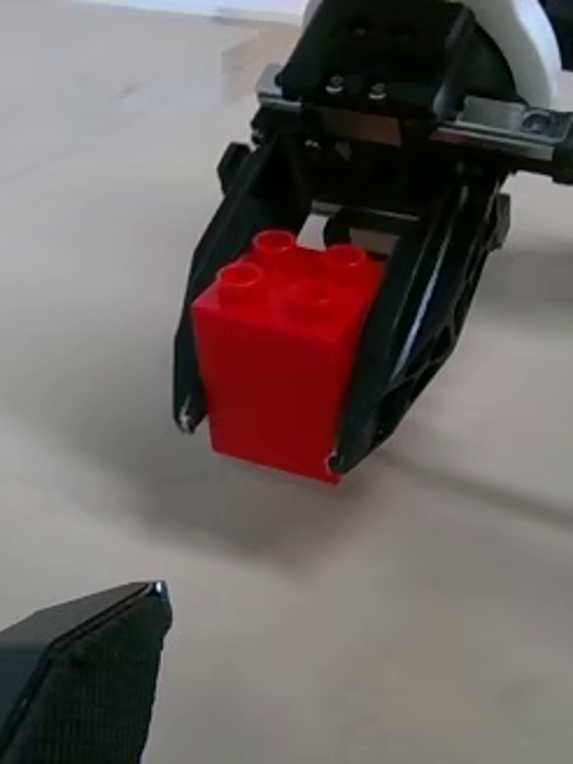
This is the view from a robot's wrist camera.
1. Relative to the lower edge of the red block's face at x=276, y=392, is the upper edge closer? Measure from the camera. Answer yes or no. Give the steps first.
Normal (right, down, forward): (-0.41, 0.61, -0.67)
Result: Yes
